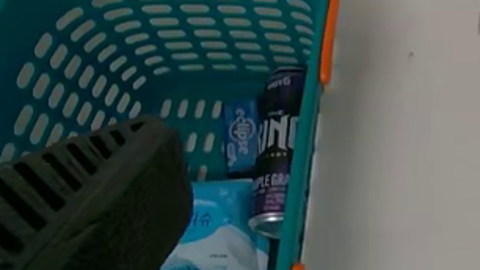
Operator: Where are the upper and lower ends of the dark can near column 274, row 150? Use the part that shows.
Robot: column 282, row 66 and column 265, row 237
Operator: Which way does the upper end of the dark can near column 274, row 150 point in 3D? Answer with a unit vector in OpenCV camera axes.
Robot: x=0.10, y=-0.89, z=0.45
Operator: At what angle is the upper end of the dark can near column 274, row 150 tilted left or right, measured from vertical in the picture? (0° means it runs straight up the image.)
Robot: 6° right.
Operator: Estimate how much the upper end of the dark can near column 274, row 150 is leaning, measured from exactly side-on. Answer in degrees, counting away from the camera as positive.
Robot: 26
